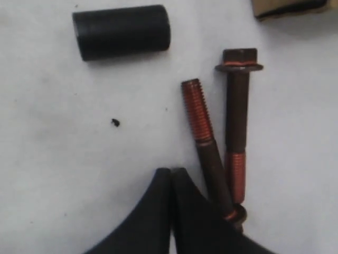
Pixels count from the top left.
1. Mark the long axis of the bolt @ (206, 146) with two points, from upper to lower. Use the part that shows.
(189, 80) and (225, 219)
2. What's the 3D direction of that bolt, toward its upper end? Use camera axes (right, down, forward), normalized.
[-0.27, -0.93, -0.25]
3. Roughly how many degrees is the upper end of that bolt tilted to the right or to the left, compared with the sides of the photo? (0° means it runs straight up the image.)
15 degrees to the left
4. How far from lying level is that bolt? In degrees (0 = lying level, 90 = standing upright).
0 degrees
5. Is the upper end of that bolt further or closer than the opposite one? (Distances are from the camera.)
Closer
